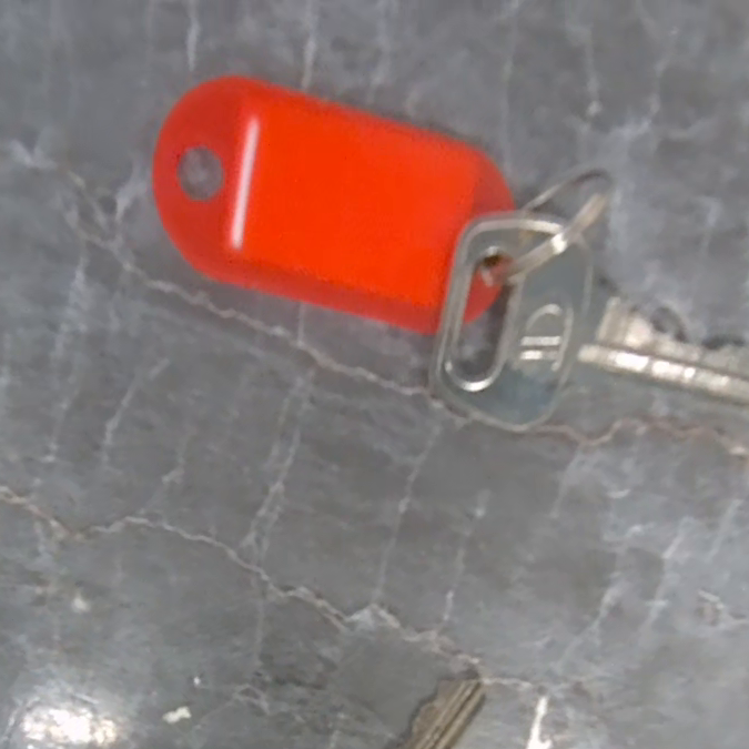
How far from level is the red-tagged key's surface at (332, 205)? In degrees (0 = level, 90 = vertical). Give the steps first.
Normal (right, down, forward): (0.09, -0.11, -0.99)
Up: (0.10, -0.04, -0.99)
Result: 4 degrees
